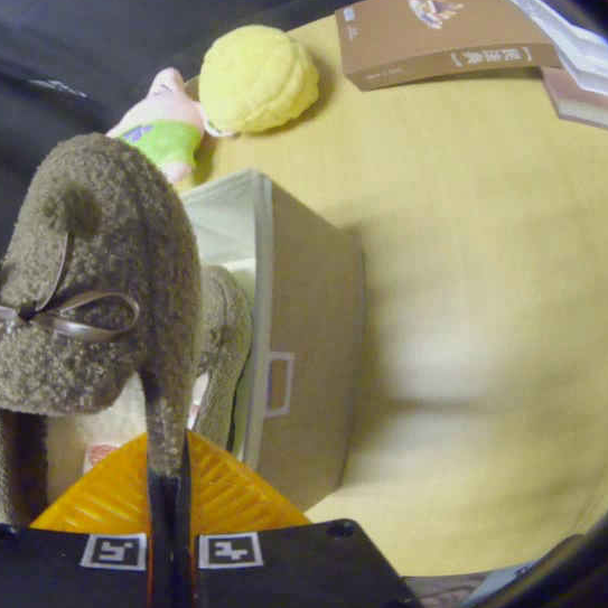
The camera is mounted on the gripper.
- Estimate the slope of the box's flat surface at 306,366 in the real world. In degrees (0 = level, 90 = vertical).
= 85°
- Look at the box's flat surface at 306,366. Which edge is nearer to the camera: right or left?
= the left edge
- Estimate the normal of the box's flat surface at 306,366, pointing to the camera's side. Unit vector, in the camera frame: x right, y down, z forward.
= (0.91, -0.05, -0.42)
